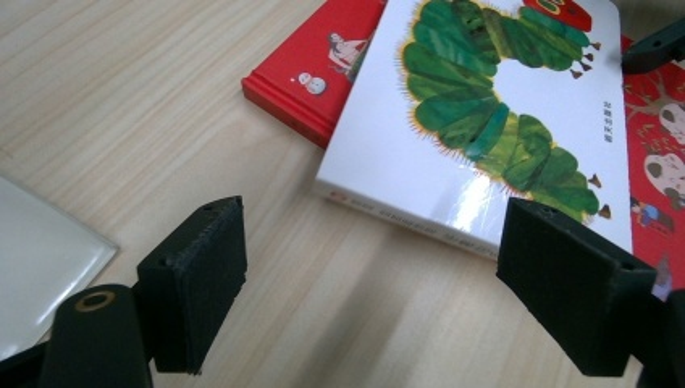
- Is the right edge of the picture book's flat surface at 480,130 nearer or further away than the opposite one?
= further away
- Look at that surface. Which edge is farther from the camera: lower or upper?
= the upper edge
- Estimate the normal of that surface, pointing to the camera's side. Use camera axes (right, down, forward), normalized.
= x=0.14, y=-0.37, z=-0.92
